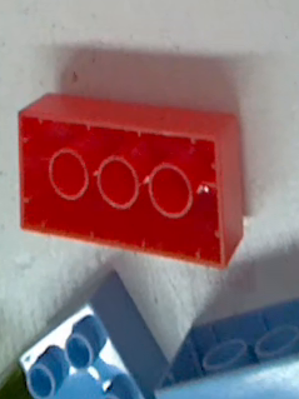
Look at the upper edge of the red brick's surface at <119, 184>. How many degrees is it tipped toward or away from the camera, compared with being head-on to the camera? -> toward by 19°
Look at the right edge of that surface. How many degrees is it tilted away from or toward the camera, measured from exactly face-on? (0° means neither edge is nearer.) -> toward by 23°
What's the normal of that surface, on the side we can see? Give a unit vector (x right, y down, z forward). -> [-0.35, 0.31, -0.88]
